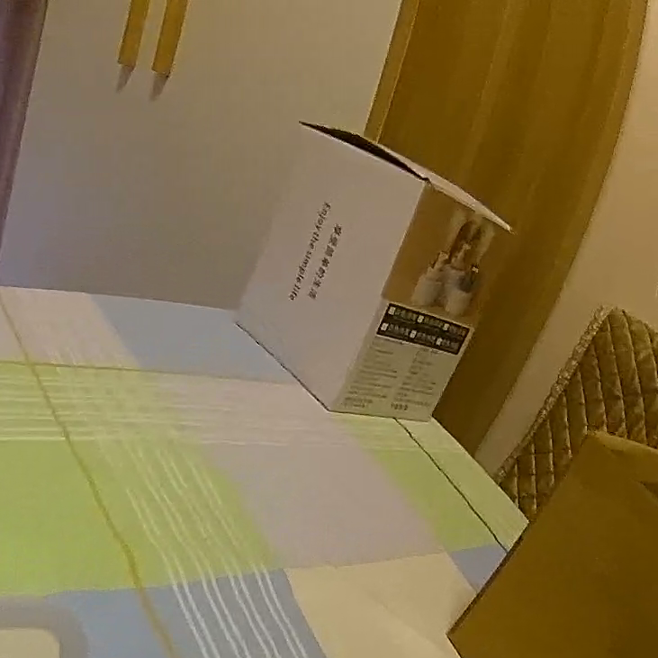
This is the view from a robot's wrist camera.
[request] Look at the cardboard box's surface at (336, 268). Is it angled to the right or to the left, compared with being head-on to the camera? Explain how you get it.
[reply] Normal (right, down, forward): x=-0.66, y=-0.09, z=-0.75
Result: left
